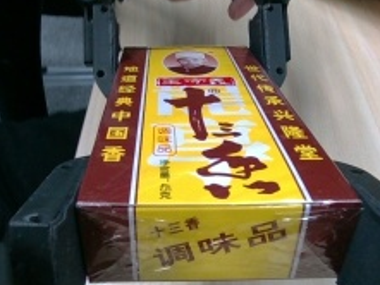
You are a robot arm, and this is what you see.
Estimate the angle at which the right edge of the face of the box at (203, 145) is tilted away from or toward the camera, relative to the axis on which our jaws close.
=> 0°
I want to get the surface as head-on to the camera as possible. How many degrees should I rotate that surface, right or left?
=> turn it 6° left
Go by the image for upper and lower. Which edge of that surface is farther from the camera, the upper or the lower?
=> the upper edge
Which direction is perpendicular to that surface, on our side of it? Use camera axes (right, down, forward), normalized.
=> [0.03, -0.83, -0.56]
